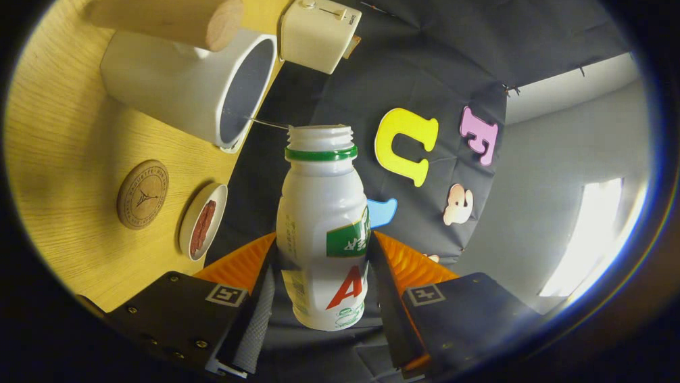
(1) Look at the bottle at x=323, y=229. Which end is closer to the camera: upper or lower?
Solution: upper
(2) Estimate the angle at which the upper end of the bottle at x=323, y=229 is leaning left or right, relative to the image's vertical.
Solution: 3° left
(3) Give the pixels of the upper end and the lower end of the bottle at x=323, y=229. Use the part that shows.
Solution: x=319, y=125 and x=329, y=330
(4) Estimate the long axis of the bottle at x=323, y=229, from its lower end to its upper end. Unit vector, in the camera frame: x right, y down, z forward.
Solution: x=-0.03, y=-0.98, z=-0.21
